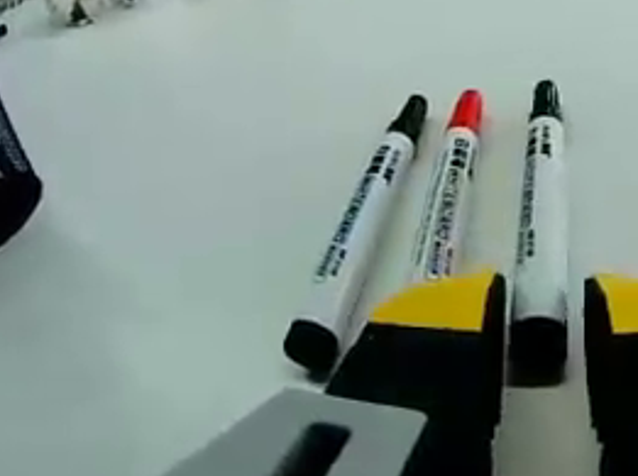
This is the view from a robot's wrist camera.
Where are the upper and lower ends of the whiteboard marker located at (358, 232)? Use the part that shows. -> (418, 95) and (304, 369)
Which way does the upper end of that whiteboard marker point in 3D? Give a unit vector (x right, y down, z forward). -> x=0.36, y=-0.70, z=0.62
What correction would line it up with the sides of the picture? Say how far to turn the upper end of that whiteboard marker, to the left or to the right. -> Turn it 23 deg left
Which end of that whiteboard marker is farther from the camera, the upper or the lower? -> Upper
